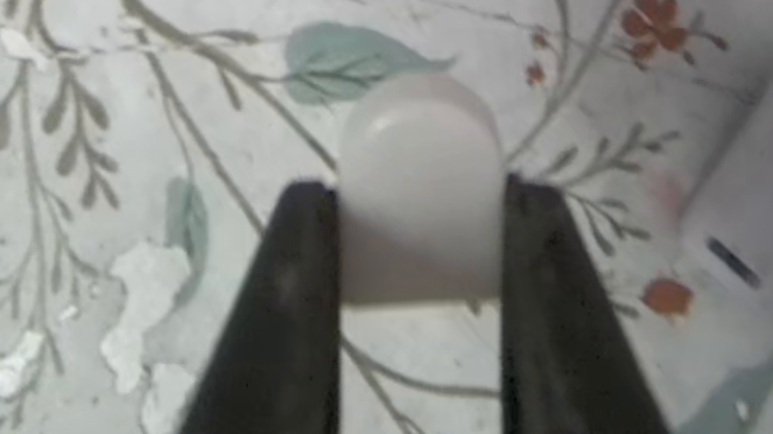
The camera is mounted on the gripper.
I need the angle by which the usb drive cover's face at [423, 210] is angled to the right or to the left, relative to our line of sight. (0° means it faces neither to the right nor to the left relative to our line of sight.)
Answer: 8 degrees to the right
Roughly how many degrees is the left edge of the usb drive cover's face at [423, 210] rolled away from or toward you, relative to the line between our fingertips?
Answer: 8 degrees toward me
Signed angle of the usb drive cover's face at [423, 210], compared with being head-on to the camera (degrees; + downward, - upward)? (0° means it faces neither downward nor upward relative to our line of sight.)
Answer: 25
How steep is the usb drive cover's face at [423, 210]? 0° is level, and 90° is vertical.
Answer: 5 degrees
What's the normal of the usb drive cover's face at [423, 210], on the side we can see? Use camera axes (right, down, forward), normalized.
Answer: x=0.09, y=0.43, z=-0.90
